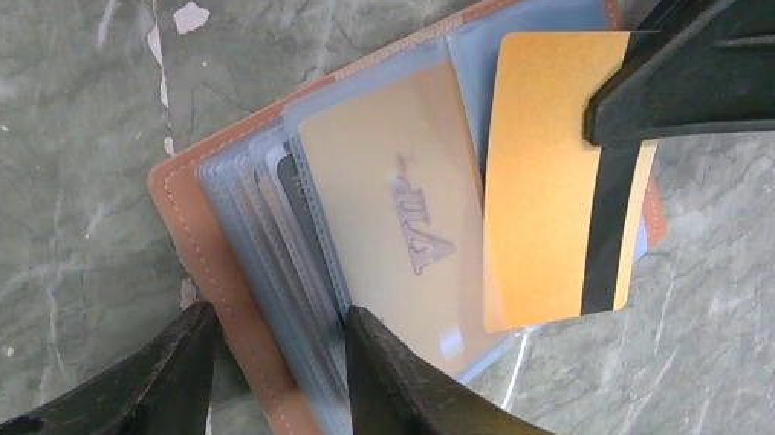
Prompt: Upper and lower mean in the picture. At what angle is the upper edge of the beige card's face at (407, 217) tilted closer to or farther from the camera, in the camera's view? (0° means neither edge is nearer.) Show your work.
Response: Normal (right, down, forward): [0.65, 0.03, -0.76]
Result: closer by 2 degrees

